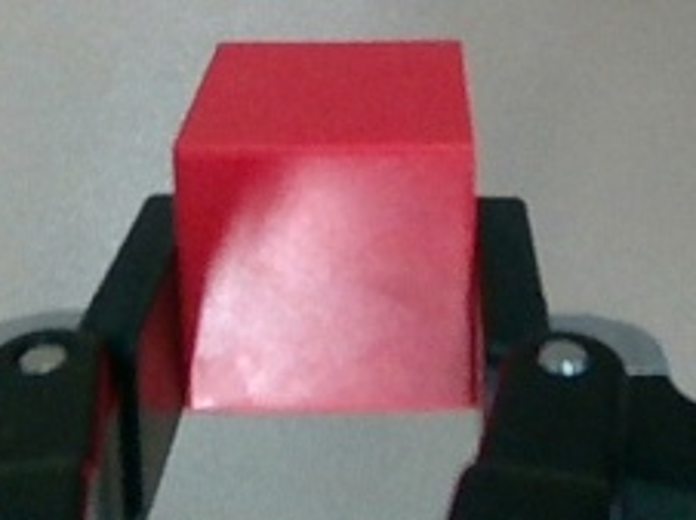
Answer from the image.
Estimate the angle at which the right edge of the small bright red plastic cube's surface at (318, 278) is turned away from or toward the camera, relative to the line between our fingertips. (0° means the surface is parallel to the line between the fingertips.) Toward the camera by 2°.
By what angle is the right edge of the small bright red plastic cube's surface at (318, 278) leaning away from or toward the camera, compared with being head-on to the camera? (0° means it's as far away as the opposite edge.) Toward the camera by 7°.
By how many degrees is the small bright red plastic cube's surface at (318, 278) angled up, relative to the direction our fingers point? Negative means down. -3
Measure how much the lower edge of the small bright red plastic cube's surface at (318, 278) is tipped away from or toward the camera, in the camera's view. Away from the camera by 27°.
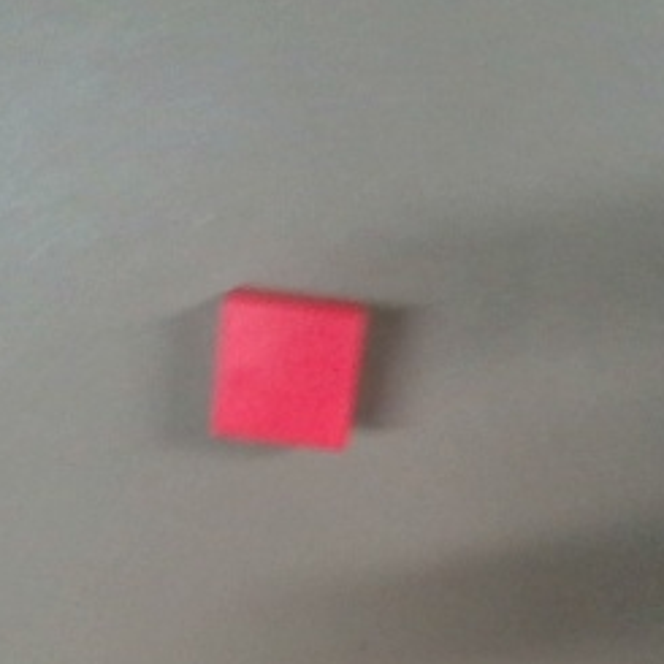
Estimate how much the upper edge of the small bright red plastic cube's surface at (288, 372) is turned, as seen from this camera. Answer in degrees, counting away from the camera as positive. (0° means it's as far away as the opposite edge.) -7
